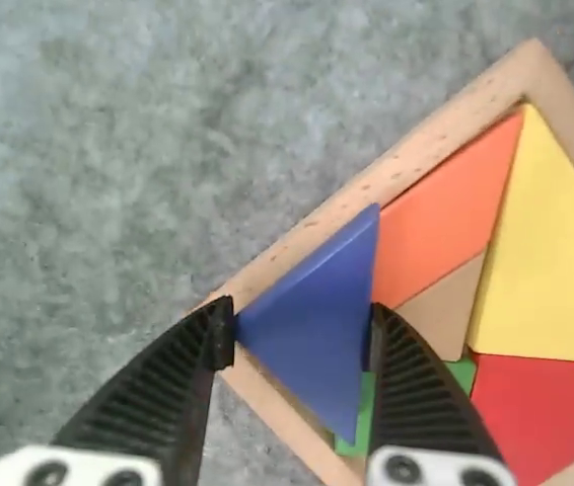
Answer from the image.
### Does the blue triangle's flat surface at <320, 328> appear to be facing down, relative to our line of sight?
Yes

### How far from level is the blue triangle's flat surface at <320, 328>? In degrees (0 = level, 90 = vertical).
6°

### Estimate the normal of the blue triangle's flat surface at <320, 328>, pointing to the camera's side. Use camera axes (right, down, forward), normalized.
[0.02, 0.29, -0.96]

